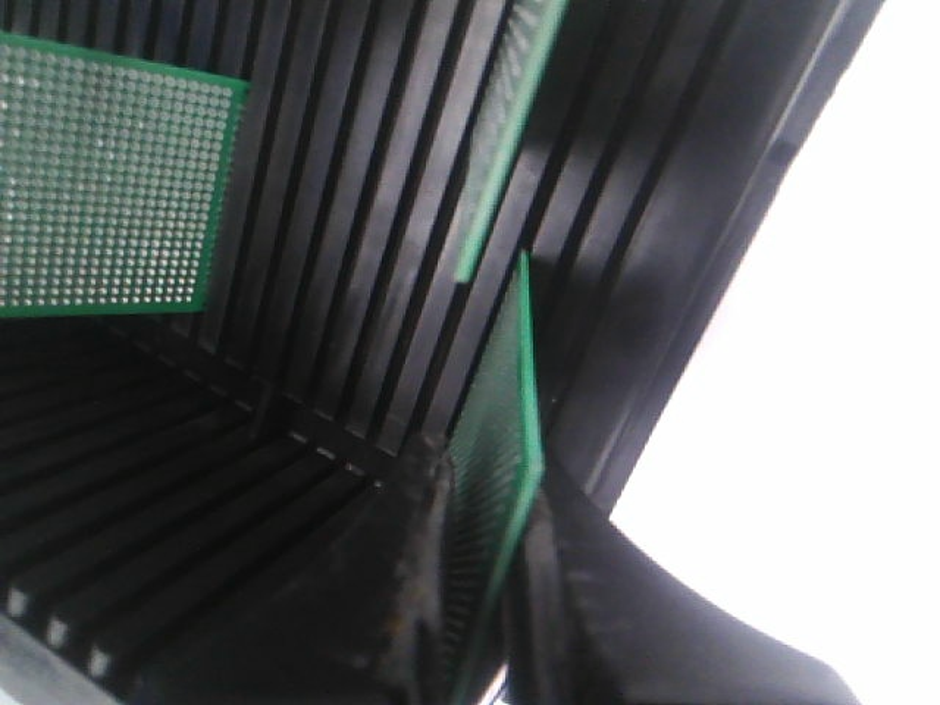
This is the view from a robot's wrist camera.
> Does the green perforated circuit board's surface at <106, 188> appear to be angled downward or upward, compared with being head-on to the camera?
down
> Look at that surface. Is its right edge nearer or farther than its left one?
farther
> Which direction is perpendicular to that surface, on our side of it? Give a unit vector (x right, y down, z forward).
x=0.67, y=0.48, z=-0.56
